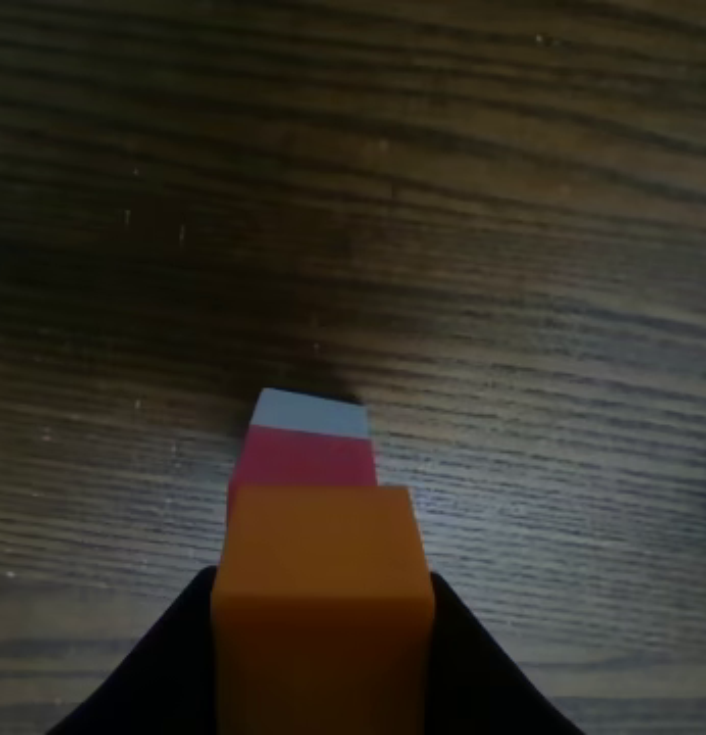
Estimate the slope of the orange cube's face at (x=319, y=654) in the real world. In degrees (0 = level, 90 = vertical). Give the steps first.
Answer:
Normal (right, down, forward): x=0.04, y=0.21, z=-0.98
Up: x=0.03, y=0.25, z=-0.97
Result: 2°
